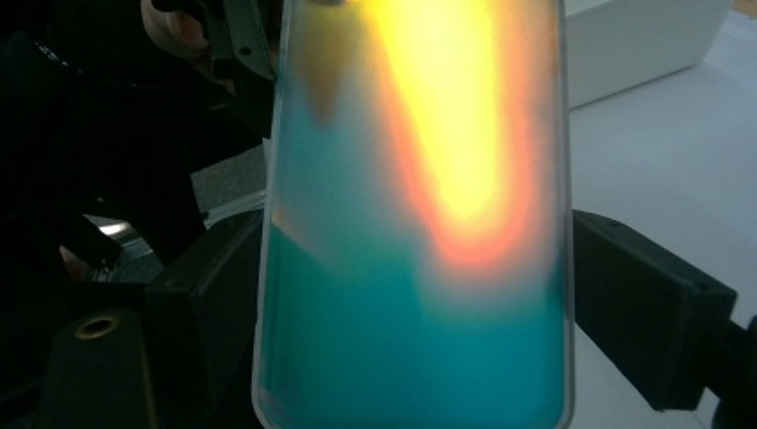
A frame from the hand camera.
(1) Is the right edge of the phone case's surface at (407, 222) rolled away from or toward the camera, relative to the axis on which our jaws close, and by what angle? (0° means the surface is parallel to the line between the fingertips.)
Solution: 0 deg
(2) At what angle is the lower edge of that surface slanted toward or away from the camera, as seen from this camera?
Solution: toward the camera by 6 deg
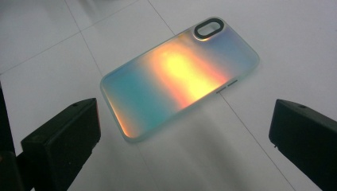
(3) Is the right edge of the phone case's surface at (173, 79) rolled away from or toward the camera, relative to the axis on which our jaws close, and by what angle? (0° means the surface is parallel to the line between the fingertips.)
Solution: toward the camera by 6 deg
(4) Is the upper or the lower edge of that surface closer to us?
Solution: the lower edge
